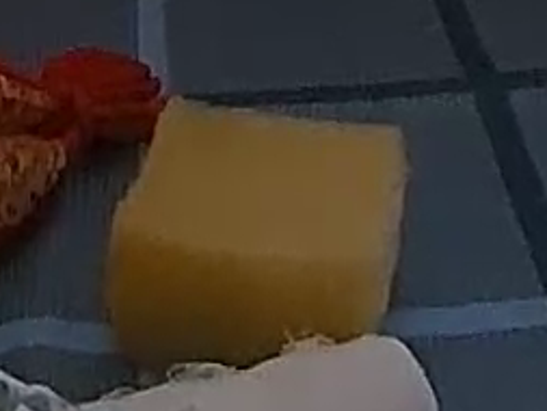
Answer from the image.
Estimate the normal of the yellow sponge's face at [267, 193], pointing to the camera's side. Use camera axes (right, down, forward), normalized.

(0.00, -0.76, -0.65)

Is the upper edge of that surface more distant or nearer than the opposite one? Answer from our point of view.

More distant.

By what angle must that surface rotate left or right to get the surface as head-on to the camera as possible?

0 degrees.

